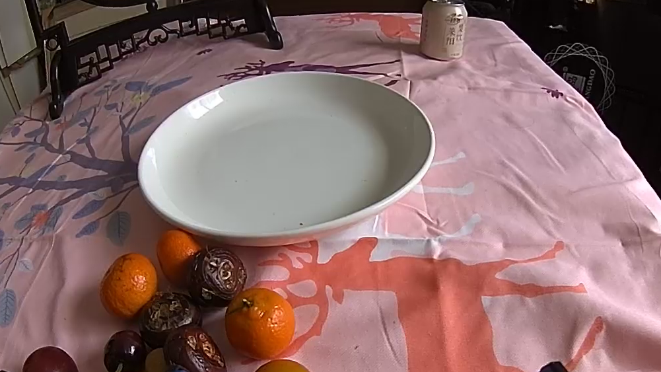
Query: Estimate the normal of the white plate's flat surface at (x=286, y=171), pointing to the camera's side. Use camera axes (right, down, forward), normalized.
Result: [-0.04, -0.76, -0.64]
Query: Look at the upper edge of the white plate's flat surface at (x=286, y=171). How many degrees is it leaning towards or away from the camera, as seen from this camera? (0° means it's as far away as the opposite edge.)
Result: Away by 52°
